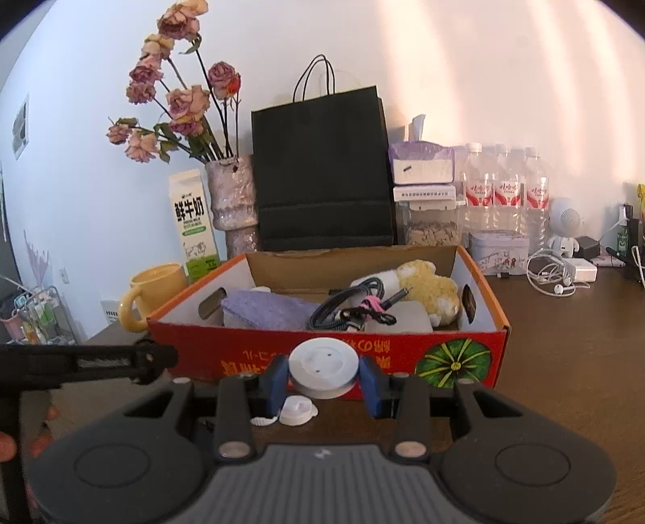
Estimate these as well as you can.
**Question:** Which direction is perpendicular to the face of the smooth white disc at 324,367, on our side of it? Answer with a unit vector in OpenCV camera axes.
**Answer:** [-0.08, -0.83, -0.56]

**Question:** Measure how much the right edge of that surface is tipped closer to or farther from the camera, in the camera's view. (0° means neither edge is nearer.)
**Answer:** 5° closer

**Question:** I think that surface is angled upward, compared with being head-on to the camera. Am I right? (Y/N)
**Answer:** Y

